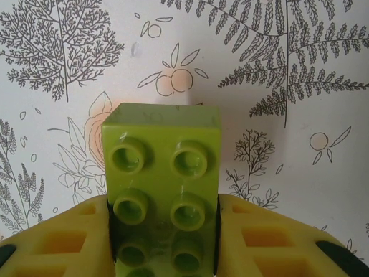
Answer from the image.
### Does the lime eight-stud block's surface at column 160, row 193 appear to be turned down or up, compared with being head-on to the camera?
down

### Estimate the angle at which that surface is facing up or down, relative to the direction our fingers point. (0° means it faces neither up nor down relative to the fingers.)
11 degrees up

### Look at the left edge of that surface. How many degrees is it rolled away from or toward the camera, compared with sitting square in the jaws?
5 degrees away from the camera

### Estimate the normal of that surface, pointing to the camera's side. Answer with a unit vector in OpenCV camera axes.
x=0.00, y=0.36, z=-0.93

